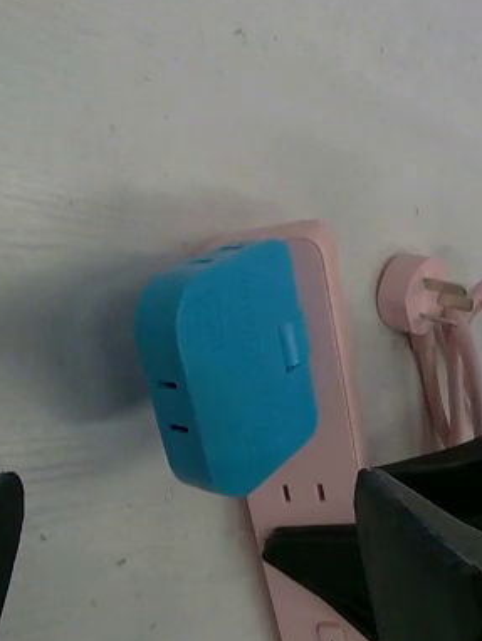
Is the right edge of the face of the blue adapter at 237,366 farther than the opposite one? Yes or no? yes
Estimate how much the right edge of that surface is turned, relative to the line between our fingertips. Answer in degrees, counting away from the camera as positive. 47
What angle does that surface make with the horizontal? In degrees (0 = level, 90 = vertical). 7 degrees
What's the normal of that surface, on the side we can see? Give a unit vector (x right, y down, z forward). (0.76, 0.00, -0.65)
